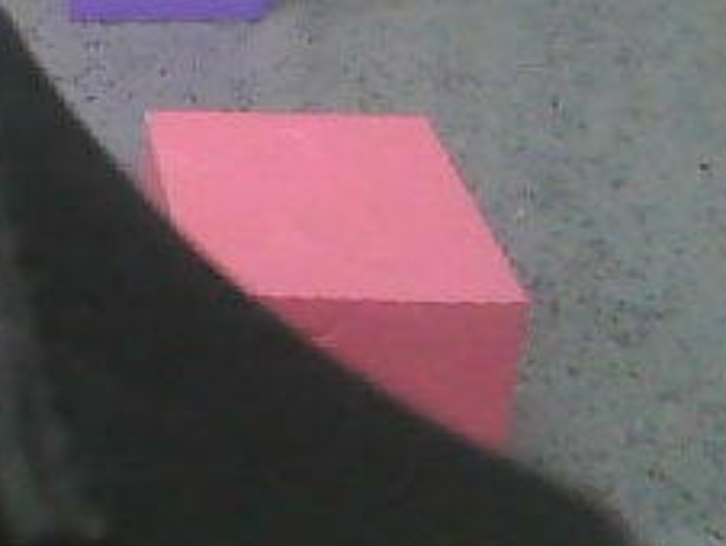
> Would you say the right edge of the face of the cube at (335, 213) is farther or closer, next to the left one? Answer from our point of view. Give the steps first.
Normal (right, down, forward): x=0.12, y=-0.80, z=-0.59
Result: farther
